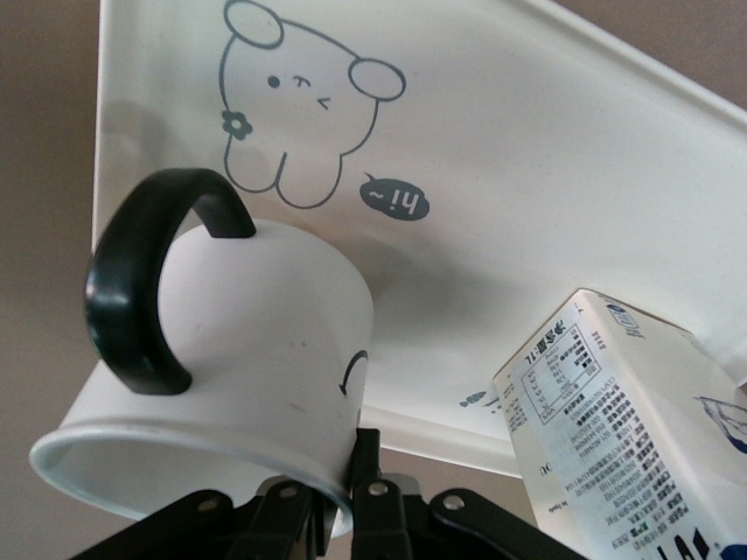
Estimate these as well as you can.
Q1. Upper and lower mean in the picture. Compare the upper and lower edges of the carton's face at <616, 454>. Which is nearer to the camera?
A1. The lower edge.

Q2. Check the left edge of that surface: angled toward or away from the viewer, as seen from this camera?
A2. Away from the viewer.

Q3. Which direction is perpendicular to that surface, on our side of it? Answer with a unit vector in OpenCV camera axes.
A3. [-0.90, -0.30, -0.31]

